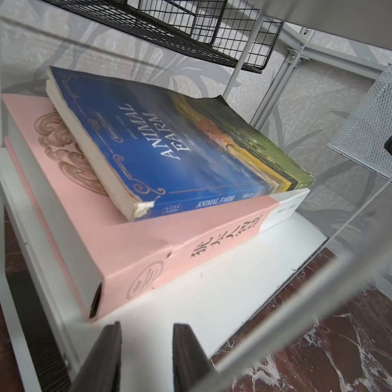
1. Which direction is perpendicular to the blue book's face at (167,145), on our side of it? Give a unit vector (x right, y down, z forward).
(0.47, -0.71, -0.52)
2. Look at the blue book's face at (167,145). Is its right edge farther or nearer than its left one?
Farther.
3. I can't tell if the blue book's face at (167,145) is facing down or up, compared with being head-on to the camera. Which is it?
Up.
